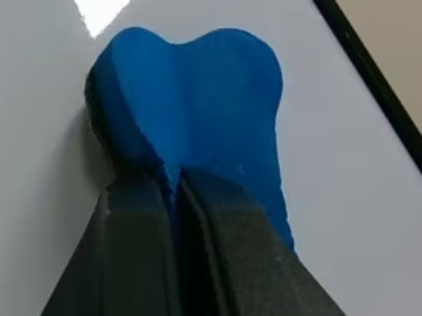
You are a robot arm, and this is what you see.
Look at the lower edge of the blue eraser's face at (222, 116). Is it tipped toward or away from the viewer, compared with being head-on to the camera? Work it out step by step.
Normal (right, down, forward): (0.36, -0.32, -0.88)
Result: Toward.
